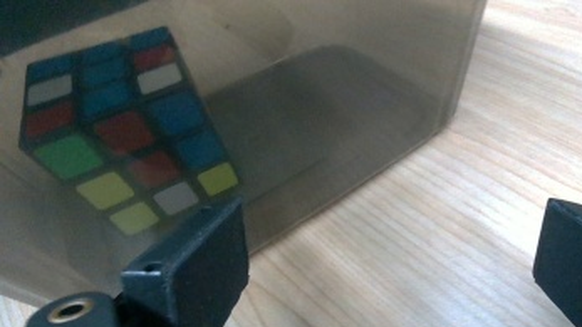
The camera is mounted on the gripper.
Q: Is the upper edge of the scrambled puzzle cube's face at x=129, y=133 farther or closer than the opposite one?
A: closer
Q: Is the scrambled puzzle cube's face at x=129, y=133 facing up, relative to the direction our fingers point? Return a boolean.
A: false
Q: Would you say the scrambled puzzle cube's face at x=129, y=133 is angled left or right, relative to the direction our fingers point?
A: right
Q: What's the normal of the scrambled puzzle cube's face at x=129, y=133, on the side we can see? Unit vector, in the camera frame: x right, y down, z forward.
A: (0.46, 0.55, -0.69)
